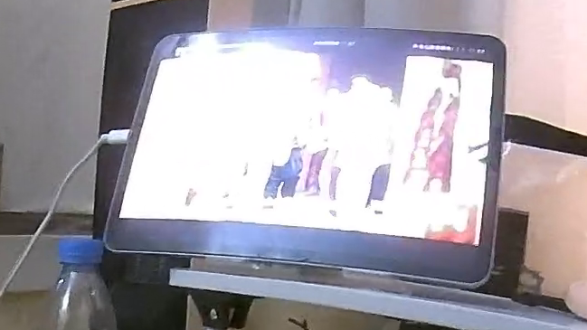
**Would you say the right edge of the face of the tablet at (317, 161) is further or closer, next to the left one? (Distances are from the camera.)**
Closer.

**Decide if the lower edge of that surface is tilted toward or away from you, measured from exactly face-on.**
Toward.

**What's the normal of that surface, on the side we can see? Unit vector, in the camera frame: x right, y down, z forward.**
(-0.27, -0.46, -0.85)

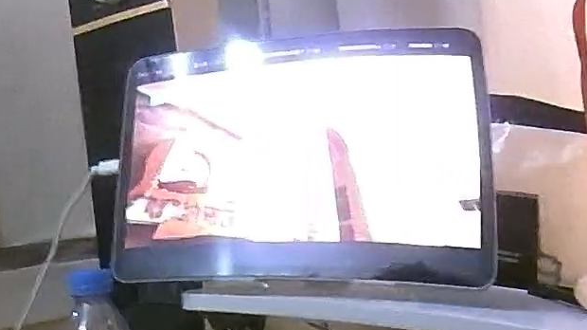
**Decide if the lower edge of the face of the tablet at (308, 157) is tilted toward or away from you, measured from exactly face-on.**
Toward.

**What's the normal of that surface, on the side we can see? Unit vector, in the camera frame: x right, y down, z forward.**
(-0.33, -0.39, -0.86)

